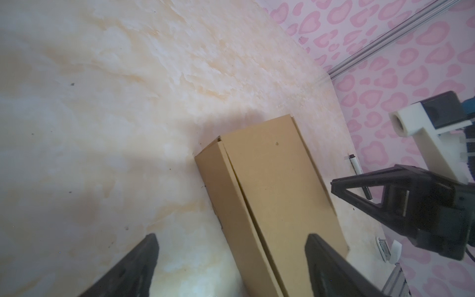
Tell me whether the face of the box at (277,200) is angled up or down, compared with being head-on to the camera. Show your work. Normal (right, down, forward): x=0.63, y=-0.33, z=-0.71
Result: Up
